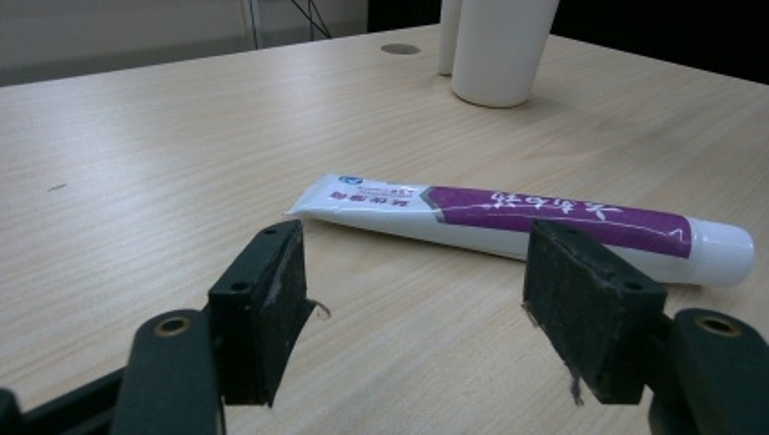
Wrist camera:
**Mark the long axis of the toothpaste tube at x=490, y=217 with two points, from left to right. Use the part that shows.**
x=291, y=194 and x=755, y=247

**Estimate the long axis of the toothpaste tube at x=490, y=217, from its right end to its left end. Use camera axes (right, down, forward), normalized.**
[-0.97, -0.12, 0.23]

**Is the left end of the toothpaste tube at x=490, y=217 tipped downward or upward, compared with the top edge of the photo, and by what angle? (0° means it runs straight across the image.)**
7° upward

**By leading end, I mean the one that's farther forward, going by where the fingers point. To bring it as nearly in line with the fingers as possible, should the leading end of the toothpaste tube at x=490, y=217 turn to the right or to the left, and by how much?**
turn it 75° to the right

